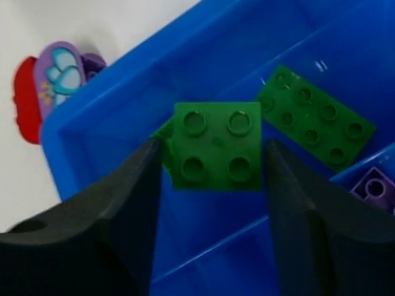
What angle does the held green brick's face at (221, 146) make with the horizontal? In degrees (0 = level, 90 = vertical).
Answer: 23 degrees
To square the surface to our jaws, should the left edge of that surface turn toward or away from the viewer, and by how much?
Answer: Turn it away from the viewer by 1 degree
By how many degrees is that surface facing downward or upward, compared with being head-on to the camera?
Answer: Up by 4 degrees
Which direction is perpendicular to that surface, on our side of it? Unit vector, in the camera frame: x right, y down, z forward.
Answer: (-0.02, -0.07, -1.00)
